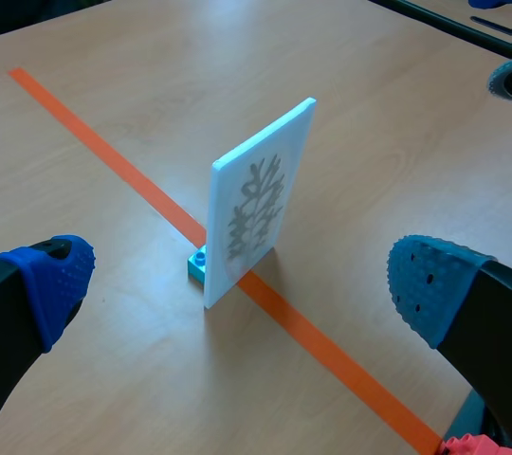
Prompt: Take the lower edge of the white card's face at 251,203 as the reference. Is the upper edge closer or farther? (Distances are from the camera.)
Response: Closer

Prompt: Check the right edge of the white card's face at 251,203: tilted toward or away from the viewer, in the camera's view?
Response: Away from the viewer

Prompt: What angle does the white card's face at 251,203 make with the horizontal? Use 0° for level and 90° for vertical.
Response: 86°

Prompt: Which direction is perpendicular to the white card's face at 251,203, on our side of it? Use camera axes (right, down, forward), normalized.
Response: [0.77, 0.54, -0.33]

